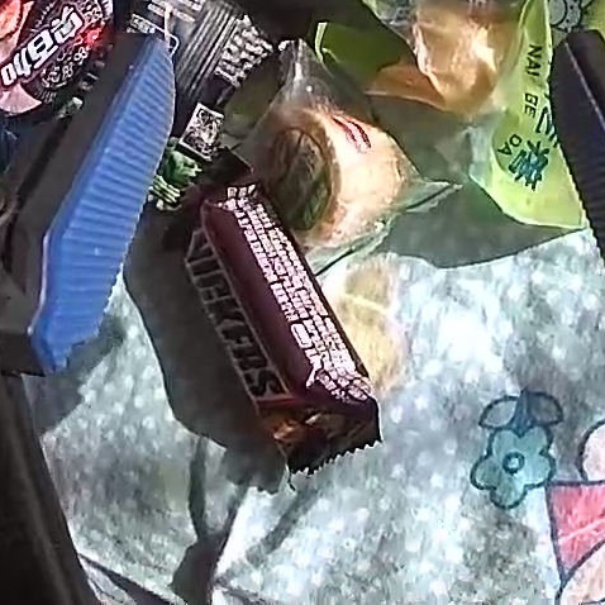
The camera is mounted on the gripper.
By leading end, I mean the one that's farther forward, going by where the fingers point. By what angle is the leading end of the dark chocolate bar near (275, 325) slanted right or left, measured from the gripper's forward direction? 29° left.
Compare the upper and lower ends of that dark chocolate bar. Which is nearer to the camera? Lower.
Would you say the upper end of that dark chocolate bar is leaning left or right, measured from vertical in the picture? Left.
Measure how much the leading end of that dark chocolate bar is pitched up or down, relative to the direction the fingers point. 27° up.
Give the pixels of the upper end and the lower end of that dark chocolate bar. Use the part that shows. (213, 189) and (343, 456)
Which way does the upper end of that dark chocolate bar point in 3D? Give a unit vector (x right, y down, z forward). (-0.41, -0.88, 0.26)
